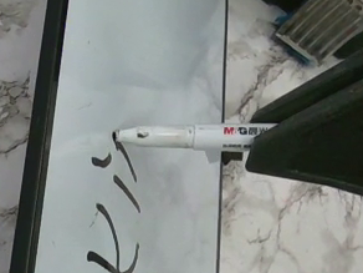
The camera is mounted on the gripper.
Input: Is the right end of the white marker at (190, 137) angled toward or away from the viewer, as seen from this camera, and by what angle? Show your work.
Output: Ends: right (274, 138); left (113, 137)
Axis, left to right (right, down, forward): (0.98, 0.03, -0.18)
Result: toward the viewer by 9 degrees
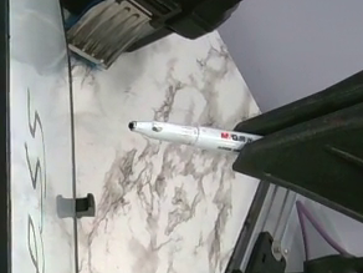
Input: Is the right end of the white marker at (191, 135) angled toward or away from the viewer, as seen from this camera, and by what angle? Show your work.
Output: Ends: right (258, 145); left (128, 126)
Axis, left to right (right, down, forward): (0.94, 0.16, 0.30)
Result: away from the viewer by 19 degrees
